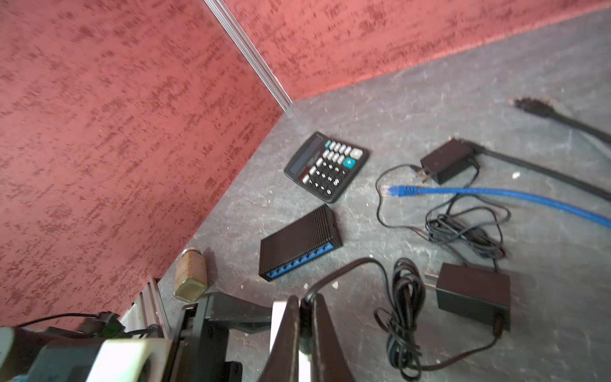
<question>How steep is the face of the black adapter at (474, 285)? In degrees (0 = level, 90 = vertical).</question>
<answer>19°.</answer>
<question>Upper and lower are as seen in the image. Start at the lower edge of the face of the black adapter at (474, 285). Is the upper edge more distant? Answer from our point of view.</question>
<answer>Yep.</answer>
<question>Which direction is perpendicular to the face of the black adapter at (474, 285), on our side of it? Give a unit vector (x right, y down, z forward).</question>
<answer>(-0.42, -0.82, -0.39)</answer>
